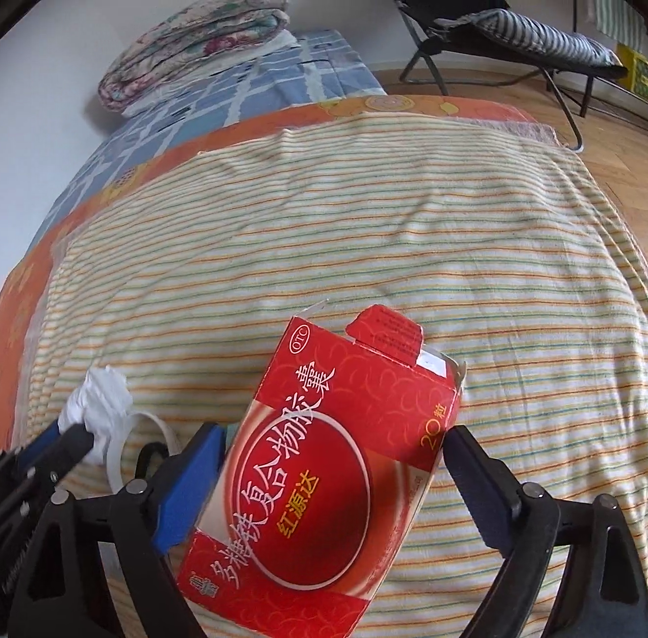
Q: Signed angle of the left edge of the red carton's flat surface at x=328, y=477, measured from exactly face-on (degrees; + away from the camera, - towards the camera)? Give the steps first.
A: Normal (right, down, forward): [0.00, -0.40, -0.92]
Result: -1
